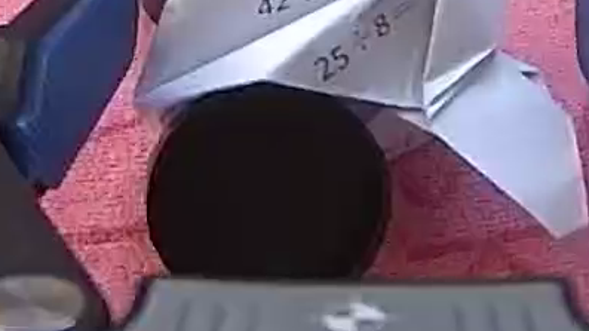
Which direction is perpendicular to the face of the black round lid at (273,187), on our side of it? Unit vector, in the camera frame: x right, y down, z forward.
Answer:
[-0.03, 0.18, -0.98]
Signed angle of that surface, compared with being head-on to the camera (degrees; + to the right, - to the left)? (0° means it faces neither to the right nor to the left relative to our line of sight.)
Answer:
-3
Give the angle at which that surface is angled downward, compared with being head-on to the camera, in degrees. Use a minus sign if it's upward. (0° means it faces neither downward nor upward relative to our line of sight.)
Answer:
11
